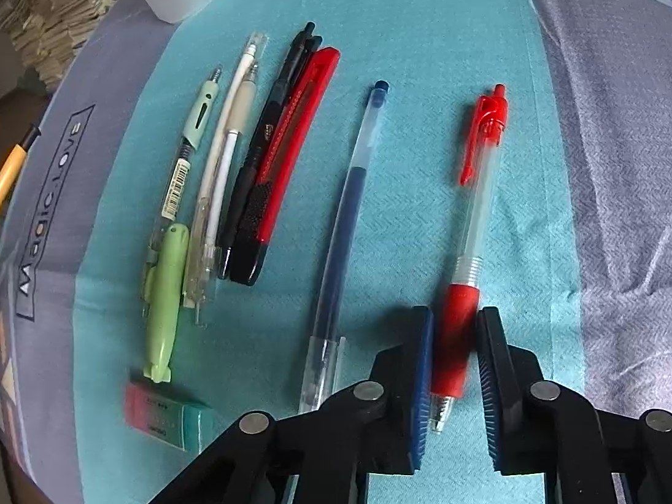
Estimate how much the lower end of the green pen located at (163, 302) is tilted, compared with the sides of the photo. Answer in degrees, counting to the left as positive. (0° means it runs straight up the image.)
8

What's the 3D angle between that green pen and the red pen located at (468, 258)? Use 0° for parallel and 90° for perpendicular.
9°

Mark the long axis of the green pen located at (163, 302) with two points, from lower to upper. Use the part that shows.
(157, 383) and (178, 222)

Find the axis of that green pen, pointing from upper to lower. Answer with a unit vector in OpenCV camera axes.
[-0.12, 0.96, -0.24]

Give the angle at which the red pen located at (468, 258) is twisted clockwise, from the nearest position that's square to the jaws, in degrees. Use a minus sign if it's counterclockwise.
12

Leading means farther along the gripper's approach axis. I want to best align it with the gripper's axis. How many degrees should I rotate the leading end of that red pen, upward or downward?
Turn it 52° down

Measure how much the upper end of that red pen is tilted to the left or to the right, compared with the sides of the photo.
9° right

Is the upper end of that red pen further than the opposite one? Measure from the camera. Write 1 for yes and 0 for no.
1

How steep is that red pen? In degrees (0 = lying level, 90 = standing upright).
2°

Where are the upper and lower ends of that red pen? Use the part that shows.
(495, 83) and (437, 432)

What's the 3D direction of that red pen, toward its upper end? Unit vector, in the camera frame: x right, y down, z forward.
[0.27, -0.93, 0.25]

